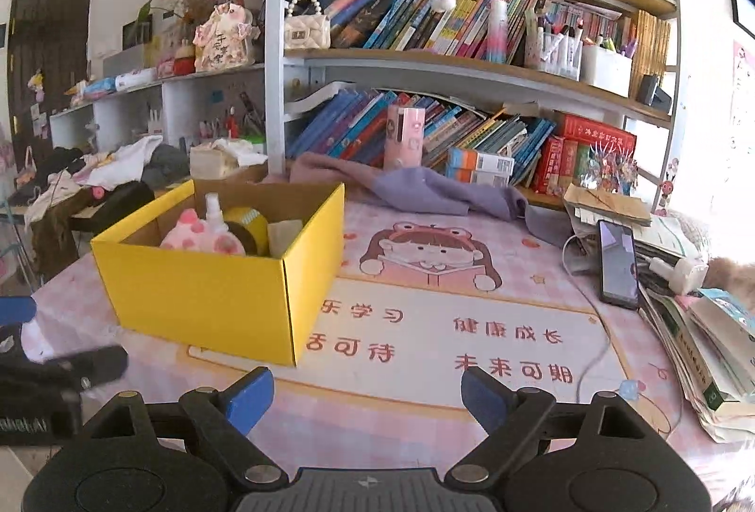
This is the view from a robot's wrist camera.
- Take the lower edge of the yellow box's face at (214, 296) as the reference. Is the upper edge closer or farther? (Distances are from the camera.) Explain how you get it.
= Normal (right, down, forward): x=-0.13, y=0.47, z=-0.87
Result: closer
